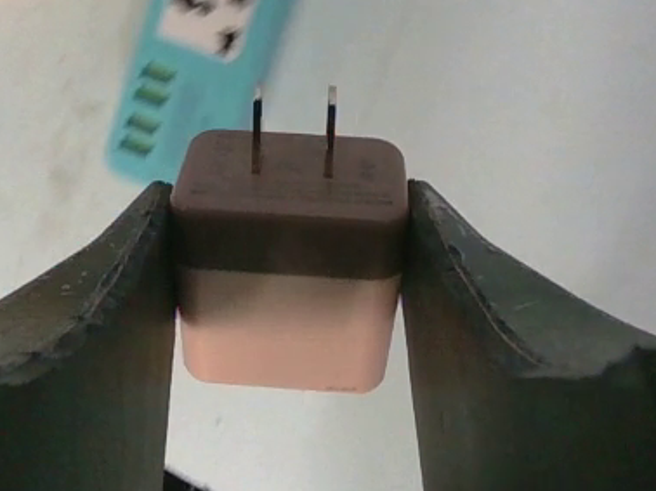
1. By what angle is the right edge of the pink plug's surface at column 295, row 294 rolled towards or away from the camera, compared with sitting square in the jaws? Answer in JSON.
{"direction": "towards", "degrees": 3}
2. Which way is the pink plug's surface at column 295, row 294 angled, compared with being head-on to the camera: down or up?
Down
